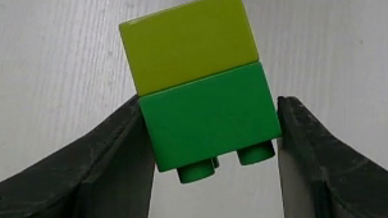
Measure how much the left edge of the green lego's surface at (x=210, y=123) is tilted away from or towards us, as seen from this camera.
away by 3°

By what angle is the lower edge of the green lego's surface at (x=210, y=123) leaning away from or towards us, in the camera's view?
away by 4°

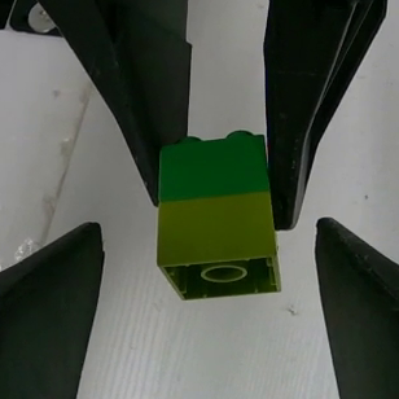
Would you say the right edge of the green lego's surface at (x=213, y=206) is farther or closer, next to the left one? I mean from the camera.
closer

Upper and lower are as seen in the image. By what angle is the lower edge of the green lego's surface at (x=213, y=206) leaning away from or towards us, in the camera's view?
towards by 28°

